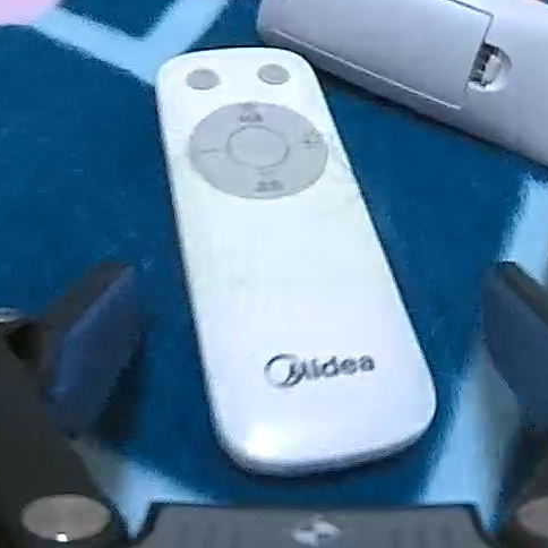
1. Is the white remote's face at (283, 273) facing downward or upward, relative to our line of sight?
Up.
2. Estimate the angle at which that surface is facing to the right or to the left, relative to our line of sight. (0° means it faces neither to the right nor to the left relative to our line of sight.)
5 degrees right.
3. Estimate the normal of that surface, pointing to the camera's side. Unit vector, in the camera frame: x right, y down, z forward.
x=0.06, y=-0.60, z=-0.80
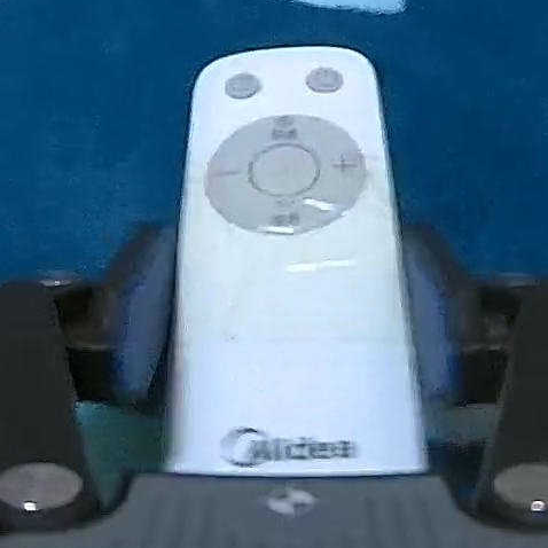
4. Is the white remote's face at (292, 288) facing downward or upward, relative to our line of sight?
Up.
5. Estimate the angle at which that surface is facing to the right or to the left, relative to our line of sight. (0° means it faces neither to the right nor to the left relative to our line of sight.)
6 degrees left.
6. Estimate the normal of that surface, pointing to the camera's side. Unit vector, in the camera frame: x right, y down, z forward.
x=-0.09, y=-0.62, z=-0.78
